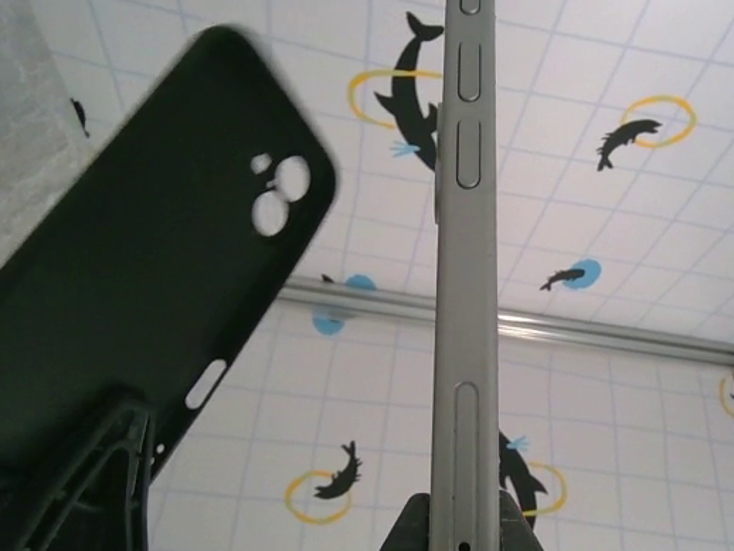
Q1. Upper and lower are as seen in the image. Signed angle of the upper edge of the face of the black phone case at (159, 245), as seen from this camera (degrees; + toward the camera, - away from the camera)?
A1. 17

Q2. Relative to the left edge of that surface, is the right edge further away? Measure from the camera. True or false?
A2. true

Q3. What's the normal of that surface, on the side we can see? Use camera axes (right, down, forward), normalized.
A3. [0.76, 0.28, -0.58]

